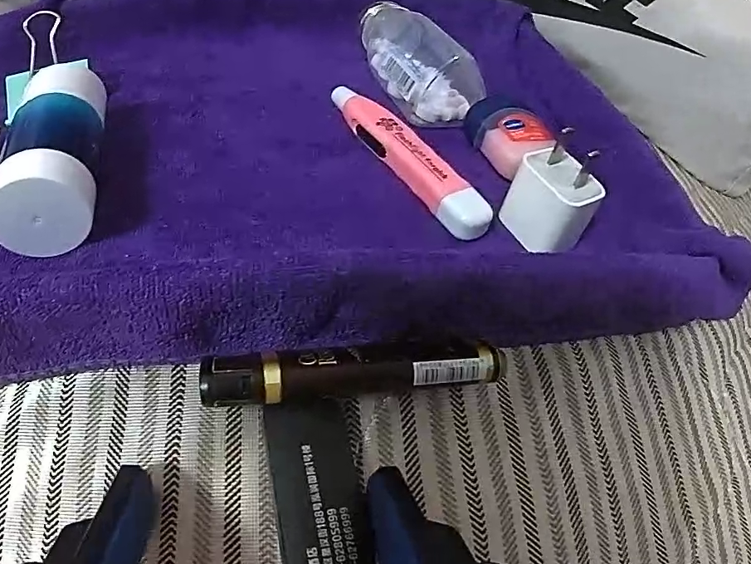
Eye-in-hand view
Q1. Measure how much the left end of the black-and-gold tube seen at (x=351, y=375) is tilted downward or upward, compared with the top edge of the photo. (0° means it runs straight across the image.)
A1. down by 4°

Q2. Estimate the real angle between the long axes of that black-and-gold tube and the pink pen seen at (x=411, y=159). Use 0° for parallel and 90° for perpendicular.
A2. 68°

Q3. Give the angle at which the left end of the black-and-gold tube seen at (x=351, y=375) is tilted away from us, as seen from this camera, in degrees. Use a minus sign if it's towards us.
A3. -13

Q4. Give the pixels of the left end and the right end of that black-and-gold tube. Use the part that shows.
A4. (x=199, y=385) and (x=502, y=363)

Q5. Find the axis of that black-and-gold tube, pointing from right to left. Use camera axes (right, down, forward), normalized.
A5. (-0.96, 0.04, -0.27)

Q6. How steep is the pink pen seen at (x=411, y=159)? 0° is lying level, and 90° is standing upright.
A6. 3°

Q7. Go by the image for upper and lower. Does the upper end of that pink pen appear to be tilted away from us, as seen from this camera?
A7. yes

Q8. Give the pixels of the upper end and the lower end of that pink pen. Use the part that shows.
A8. (x=336, y=87) and (x=481, y=235)

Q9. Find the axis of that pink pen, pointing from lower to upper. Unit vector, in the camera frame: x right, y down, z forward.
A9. (-0.54, -0.73, 0.42)

